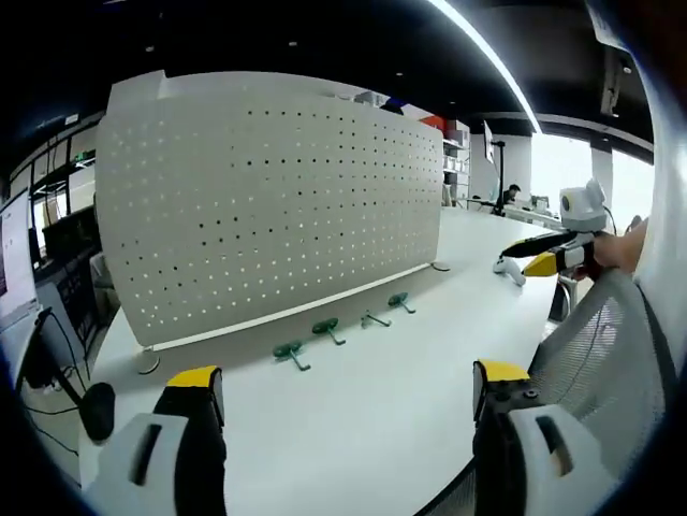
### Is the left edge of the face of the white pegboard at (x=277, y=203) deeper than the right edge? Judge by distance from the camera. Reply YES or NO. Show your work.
Normal (right, down, forward): (0.56, 0.28, -0.78)
Result: NO

